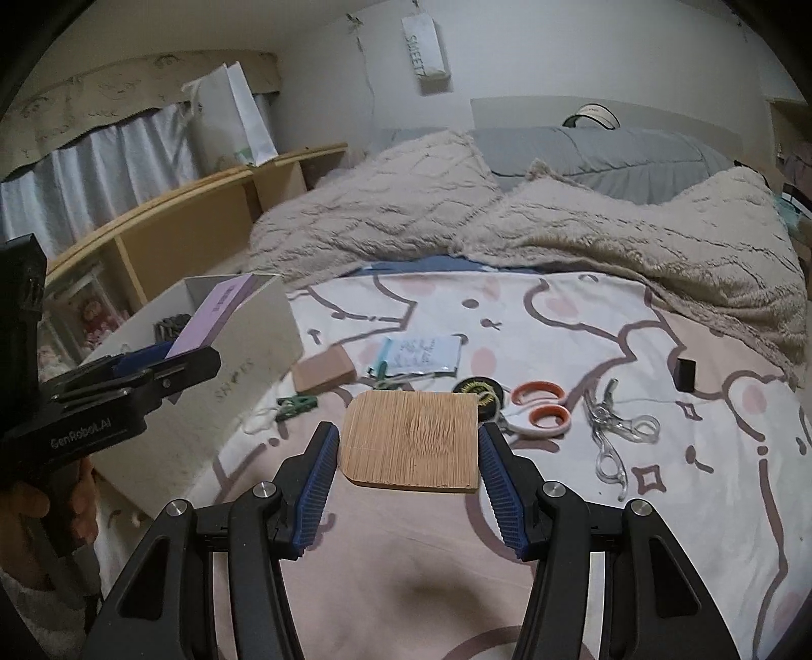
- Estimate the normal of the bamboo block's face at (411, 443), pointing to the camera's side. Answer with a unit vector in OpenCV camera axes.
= x=-0.09, y=-0.67, z=-0.74
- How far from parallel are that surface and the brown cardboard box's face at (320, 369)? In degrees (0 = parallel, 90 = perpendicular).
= 16°
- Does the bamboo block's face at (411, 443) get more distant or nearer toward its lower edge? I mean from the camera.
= Nearer
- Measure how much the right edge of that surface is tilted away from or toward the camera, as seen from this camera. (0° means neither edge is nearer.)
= 4° toward
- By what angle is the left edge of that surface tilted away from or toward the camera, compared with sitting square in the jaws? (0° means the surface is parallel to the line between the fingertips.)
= 5° away
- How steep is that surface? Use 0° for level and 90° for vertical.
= 16°
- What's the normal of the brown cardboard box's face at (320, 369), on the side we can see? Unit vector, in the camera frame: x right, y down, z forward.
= x=-0.19, y=-0.83, z=-0.52
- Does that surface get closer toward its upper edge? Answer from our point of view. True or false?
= False
